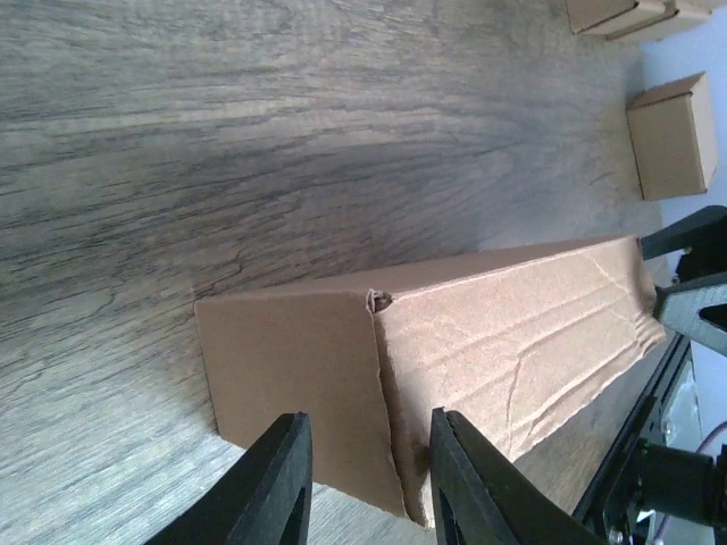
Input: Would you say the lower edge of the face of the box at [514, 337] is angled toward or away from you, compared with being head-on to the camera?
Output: Toward me.
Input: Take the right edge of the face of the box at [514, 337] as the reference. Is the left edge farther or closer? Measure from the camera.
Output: Closer.
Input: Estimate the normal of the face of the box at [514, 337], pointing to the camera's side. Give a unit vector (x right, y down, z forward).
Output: x=0.64, y=-0.17, z=-0.75
